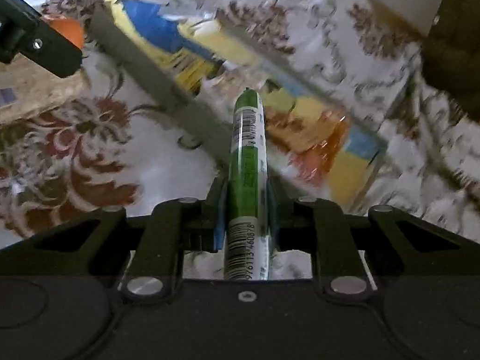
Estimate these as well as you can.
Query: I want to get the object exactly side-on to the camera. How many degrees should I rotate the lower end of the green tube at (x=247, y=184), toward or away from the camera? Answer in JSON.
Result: {"turn": "away", "degrees": 44}
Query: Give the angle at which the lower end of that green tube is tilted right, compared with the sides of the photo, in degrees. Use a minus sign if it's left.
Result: 0
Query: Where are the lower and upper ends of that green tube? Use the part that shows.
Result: (x=247, y=280) and (x=248, y=88)
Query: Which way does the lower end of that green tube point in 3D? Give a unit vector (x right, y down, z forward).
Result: (-0.02, 0.75, -0.66)
